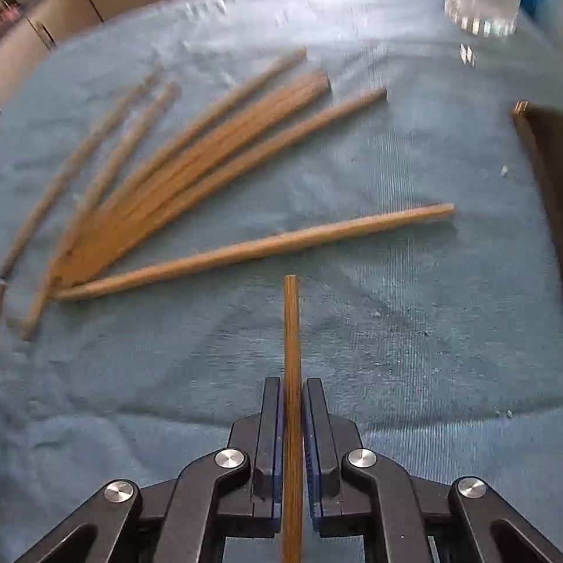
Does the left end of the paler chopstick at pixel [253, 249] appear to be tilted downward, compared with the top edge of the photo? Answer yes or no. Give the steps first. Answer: Ends: left [56, 301]; right [454, 209]
Result: Yes
